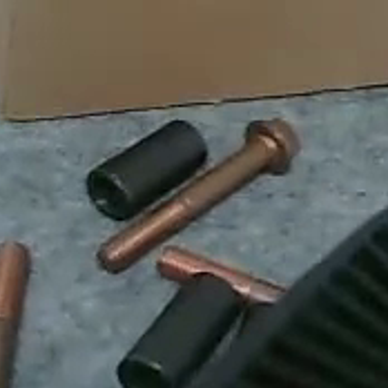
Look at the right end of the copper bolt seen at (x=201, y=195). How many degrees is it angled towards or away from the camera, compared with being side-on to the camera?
31 degrees away
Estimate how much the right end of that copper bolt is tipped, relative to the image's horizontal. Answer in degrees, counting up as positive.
35
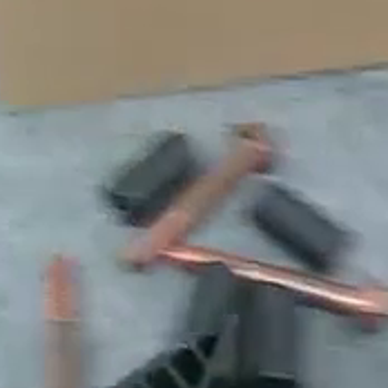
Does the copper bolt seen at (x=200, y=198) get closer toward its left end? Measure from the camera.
Yes
